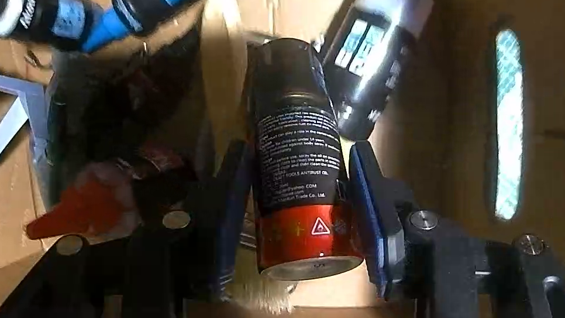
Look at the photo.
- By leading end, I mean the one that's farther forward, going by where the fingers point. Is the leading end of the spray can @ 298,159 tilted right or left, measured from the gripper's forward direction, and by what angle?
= Left by 5 deg
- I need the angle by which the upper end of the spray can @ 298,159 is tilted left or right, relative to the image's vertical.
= Left by 5 deg
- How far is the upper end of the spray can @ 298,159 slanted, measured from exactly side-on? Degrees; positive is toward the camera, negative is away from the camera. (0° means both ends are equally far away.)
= -34
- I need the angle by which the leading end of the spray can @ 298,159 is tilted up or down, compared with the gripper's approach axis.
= Up by 30 deg
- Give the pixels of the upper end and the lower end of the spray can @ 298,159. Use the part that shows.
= 287,37 and 309,279
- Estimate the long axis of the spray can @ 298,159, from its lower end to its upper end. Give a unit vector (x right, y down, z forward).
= [-0.05, -0.86, 0.50]
